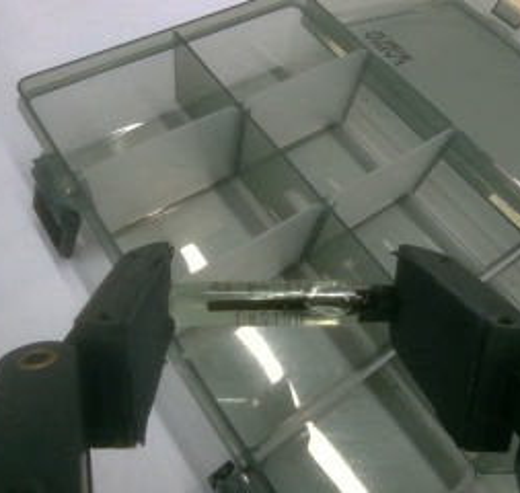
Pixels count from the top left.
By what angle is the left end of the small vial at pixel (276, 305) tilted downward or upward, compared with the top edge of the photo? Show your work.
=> Ends: left (171, 305); right (385, 304)
Result: 0 degrees
